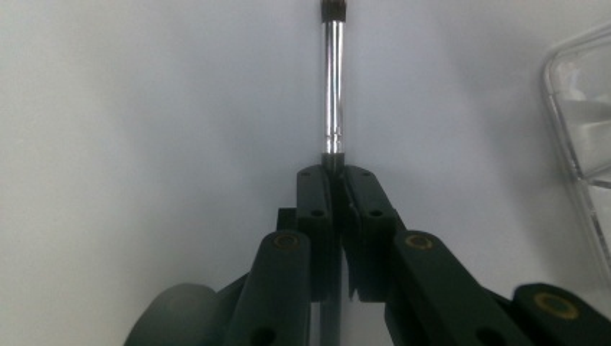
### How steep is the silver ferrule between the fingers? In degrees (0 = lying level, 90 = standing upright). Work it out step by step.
Ends: lower (334, 153); upper (333, 20)
Axis, upper to lower (right, down, forward): (0.02, 0.99, 0.15)
Up: (-0.02, 0.16, -0.99)
Result: 0°

